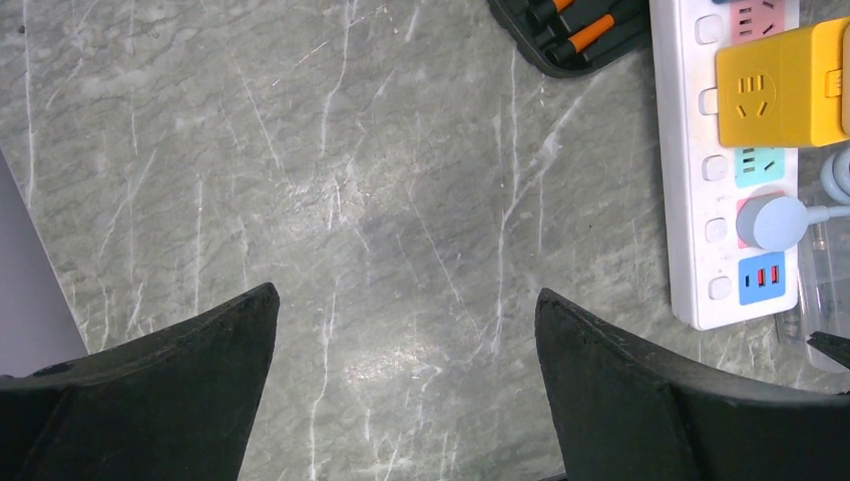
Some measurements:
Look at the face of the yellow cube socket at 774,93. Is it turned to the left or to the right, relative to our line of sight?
Left

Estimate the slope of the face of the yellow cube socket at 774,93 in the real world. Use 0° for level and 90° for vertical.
83°

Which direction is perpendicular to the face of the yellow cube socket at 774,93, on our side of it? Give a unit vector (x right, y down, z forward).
[-0.97, 0.22, -0.11]

